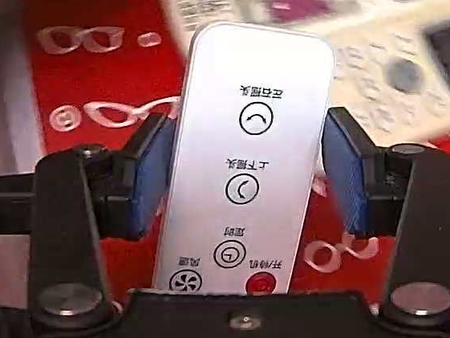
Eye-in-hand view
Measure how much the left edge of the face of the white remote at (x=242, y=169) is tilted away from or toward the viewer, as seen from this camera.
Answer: 5° toward.
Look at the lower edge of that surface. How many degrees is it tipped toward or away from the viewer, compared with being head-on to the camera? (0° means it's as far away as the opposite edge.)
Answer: 12° away.
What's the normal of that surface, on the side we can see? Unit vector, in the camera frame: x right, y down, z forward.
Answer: [0.06, 0.20, -0.98]
